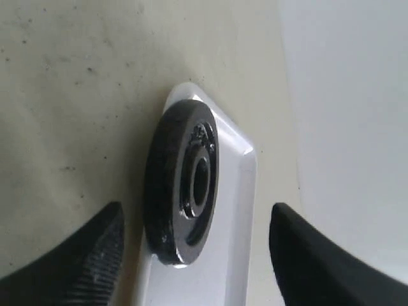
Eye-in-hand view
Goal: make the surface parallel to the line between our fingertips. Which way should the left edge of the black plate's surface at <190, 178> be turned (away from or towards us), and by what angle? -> Turn it away from us by 71°
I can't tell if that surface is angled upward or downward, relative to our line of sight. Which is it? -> Downward
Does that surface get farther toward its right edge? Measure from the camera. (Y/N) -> Y
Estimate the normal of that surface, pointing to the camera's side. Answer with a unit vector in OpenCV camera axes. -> x=0.95, y=0.07, z=-0.31
